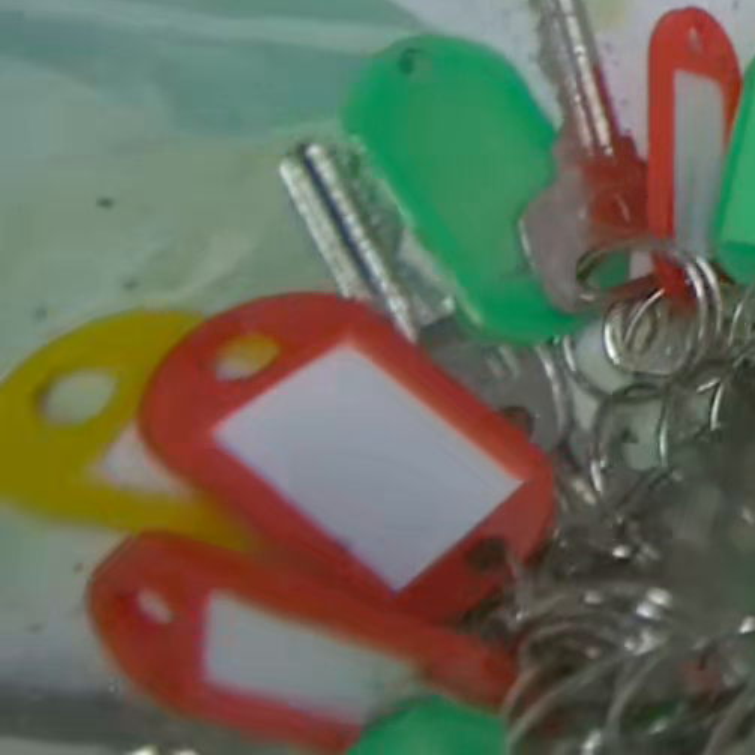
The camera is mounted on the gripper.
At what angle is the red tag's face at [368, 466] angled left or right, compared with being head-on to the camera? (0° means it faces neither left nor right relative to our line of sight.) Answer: 7 deg right
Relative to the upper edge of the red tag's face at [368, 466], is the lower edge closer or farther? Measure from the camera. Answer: farther
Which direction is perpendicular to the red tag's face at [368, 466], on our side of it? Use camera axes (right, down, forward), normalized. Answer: (0.10, 0.40, -0.91)
